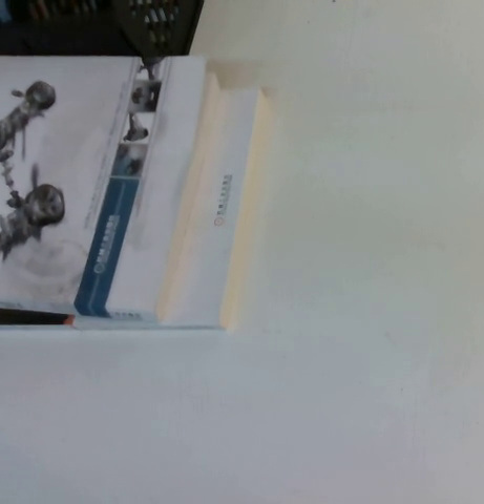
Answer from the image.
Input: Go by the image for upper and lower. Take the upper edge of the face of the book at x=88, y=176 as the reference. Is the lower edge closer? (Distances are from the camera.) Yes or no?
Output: Yes
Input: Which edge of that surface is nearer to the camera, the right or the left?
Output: The right edge
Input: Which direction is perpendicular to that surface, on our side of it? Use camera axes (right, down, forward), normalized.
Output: x=-0.22, y=-0.37, z=-0.90
